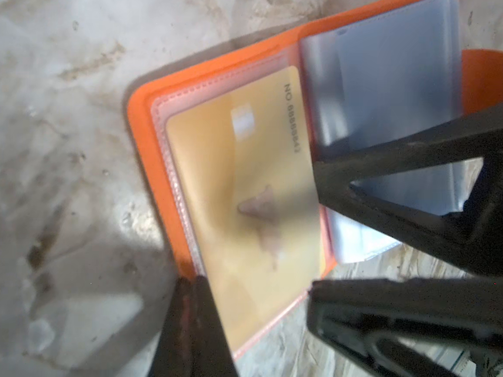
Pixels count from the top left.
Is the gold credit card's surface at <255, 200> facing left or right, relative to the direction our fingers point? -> right
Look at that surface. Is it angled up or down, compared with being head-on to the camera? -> down
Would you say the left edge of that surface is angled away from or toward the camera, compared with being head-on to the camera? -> toward
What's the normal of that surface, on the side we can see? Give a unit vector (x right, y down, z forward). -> (0.64, 0.27, -0.73)
